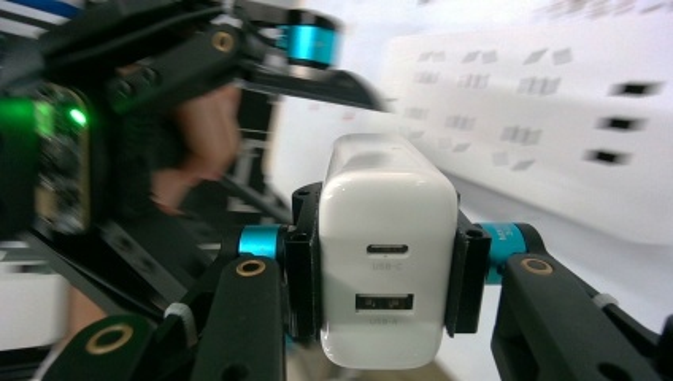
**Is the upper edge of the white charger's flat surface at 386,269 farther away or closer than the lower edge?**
closer

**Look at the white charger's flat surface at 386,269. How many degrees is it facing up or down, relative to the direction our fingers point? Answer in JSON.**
{"direction": "up", "degrees": 2}

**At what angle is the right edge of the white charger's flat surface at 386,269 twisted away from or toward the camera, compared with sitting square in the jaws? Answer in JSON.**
{"direction": "toward", "degrees": 2}

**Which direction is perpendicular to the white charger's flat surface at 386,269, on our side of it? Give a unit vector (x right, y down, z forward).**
x=-0.04, y=0.28, z=-0.96

